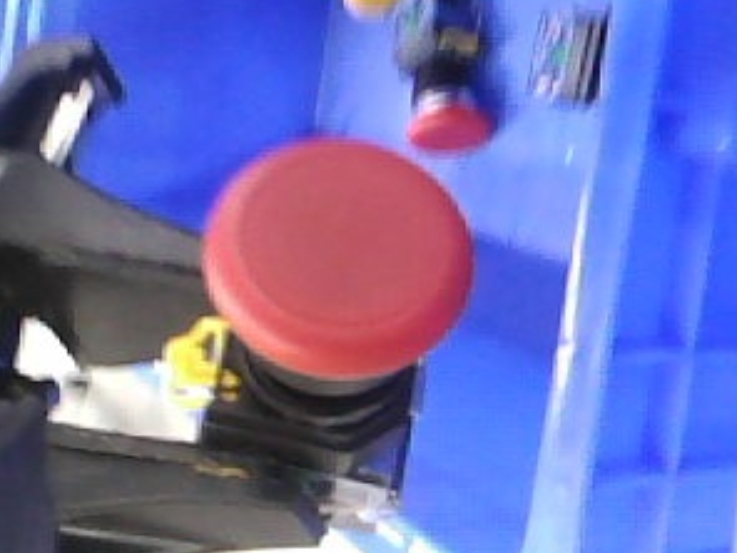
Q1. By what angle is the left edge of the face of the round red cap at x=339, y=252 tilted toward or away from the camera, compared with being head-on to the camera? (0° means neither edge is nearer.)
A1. 2 degrees toward

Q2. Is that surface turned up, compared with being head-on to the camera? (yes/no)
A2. Yes

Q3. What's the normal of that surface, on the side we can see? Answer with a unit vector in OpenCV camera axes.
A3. [0.05, -0.47, -0.88]

